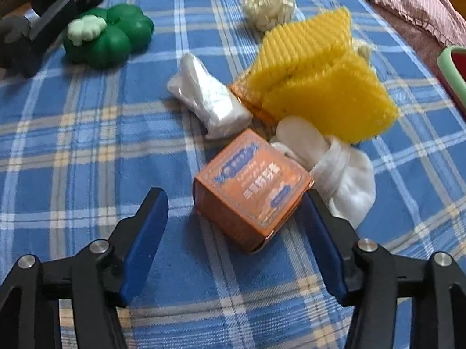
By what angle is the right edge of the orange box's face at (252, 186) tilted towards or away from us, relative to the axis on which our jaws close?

6° away from us

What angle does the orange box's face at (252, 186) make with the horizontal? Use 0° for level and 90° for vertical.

1°

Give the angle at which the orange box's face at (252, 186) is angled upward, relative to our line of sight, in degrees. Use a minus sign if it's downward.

23

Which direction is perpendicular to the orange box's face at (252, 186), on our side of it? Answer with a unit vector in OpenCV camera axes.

(0.10, -0.43, -0.90)

